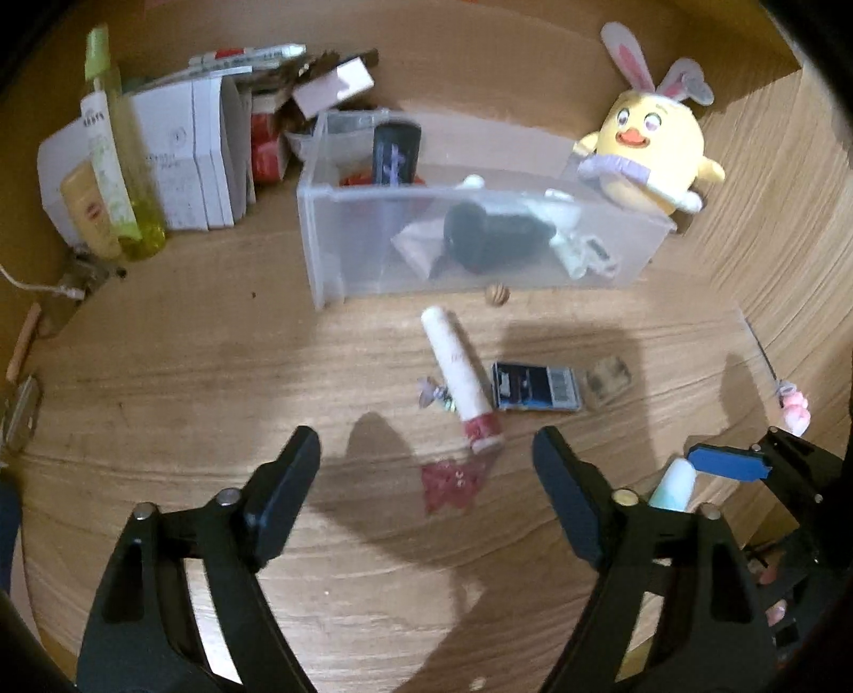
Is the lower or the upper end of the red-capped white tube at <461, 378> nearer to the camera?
The lower end
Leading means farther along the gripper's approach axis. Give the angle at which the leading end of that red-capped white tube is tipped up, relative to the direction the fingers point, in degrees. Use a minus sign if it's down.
37
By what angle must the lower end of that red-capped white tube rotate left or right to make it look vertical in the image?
Turn it 23° left
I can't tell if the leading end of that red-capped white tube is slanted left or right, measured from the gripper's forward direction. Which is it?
Left
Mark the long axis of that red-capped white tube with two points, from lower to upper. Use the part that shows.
<490, 449> and <430, 307>
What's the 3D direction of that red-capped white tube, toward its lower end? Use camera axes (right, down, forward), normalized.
(0.29, 0.76, -0.58)
